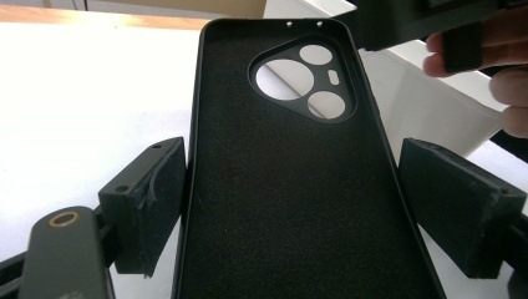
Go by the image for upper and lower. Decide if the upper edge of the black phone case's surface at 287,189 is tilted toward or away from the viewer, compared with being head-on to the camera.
Away from the viewer.

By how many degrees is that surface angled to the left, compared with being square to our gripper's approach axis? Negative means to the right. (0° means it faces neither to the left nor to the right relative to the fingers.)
-3

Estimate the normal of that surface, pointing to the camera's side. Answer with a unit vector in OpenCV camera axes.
x=0.04, y=-0.45, z=-0.89

